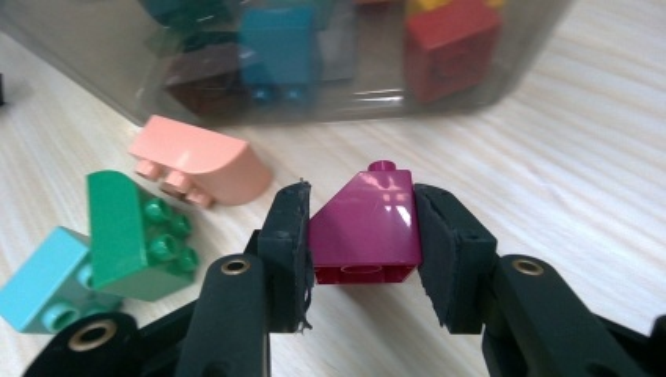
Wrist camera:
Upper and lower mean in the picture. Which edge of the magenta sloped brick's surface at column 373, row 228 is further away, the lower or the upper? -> Upper.
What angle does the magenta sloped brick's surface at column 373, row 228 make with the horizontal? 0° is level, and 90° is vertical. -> 2°.
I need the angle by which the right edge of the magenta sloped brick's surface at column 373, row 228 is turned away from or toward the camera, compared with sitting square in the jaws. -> Toward by 7°.
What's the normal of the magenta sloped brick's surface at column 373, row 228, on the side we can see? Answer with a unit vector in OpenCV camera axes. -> [-0.12, -0.42, -0.90]
